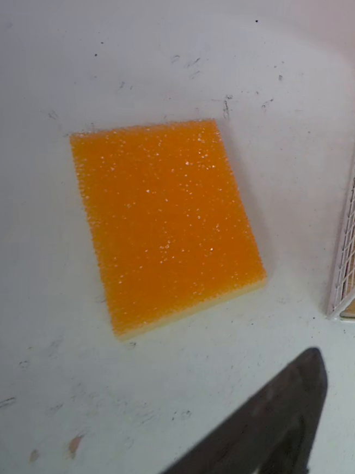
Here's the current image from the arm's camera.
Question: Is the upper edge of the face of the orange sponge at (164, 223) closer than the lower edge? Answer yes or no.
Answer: no

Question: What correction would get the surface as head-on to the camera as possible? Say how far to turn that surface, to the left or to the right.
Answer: turn it to the right by 6°

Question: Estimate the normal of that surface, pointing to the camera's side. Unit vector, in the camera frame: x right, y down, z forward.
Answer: x=-0.08, y=-0.36, z=-0.93

